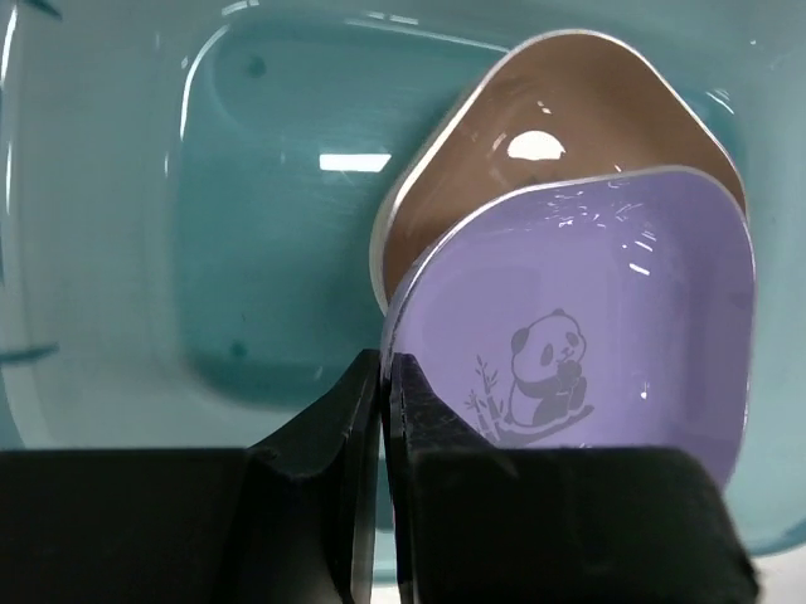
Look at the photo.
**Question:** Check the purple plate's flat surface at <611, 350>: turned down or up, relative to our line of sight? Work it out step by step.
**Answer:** Normal (right, down, forward): x=0.23, y=0.20, z=-0.95
Result: down

